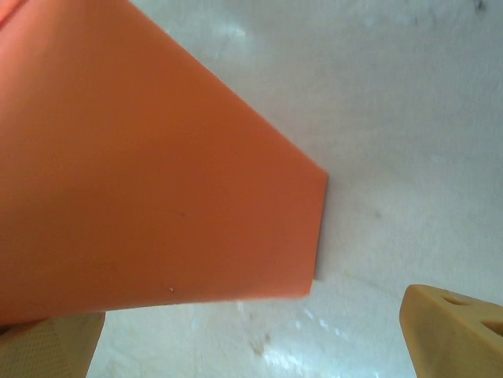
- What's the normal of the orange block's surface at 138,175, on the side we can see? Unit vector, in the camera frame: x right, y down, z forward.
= (0.79, 0.14, -0.60)
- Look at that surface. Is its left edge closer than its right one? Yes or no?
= Yes
